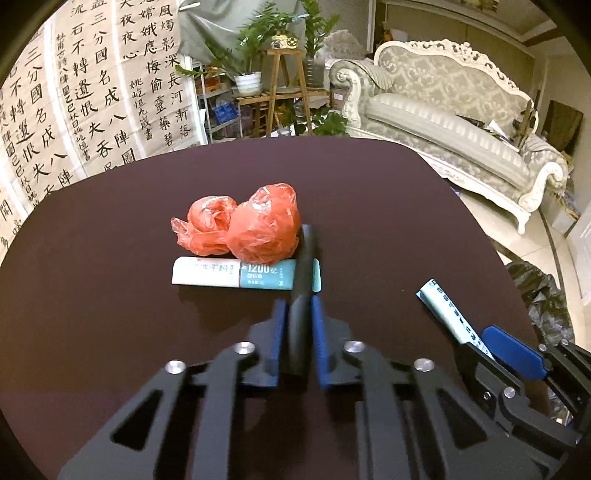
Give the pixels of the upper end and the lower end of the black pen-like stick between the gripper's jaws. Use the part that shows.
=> (309, 224) and (293, 375)
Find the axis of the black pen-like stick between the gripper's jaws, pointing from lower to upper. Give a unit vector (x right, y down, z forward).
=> [0.11, -0.74, 0.67]
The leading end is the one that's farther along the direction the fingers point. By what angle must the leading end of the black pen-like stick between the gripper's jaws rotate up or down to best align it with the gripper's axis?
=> turn it 35 degrees down
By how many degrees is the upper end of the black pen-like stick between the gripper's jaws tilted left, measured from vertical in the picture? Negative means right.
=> -6
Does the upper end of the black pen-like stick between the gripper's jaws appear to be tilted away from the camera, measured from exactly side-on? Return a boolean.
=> true
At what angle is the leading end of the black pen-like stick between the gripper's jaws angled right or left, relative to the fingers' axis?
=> 7 degrees right
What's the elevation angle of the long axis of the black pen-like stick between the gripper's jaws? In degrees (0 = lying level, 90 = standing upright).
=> 1 degree
